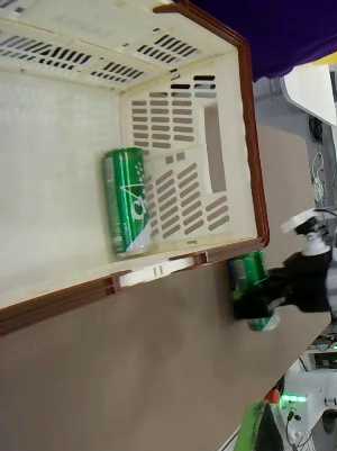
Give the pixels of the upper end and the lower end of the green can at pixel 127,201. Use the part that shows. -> 121,148 and 134,254
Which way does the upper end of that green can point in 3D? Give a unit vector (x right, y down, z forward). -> (-0.16, -0.99, 0.03)
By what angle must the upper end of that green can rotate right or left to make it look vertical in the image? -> Turn it right by 7 degrees
